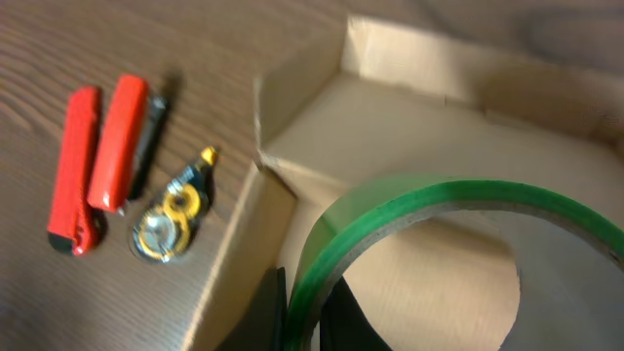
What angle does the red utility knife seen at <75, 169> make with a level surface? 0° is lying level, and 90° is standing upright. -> 3°
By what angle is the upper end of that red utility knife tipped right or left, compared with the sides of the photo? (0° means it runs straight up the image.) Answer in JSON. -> {"direction": "right", "degrees": 6}
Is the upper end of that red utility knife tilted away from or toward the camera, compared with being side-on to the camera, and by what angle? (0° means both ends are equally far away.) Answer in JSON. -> {"direction": "away", "degrees": 18}
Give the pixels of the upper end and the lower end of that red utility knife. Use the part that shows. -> <84, 85> and <66, 255>
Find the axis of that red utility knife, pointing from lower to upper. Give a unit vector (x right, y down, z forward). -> (-0.10, -0.96, 0.27)
